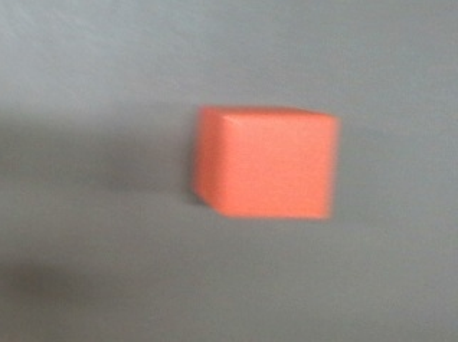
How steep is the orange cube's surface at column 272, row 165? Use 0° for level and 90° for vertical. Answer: 1°
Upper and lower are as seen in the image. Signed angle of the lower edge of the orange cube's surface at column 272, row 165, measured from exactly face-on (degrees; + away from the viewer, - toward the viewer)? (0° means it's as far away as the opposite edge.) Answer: 9
